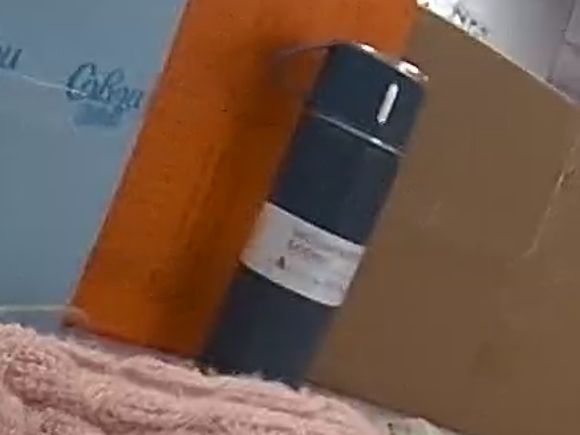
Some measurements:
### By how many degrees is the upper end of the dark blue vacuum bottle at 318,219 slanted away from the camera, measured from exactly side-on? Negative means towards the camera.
-4

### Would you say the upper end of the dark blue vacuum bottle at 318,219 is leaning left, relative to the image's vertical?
nope

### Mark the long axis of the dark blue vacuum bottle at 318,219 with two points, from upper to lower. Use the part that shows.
382,52 and 247,385

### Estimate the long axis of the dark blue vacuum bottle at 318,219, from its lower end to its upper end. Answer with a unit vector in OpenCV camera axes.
(0.39, -0.92, -0.07)

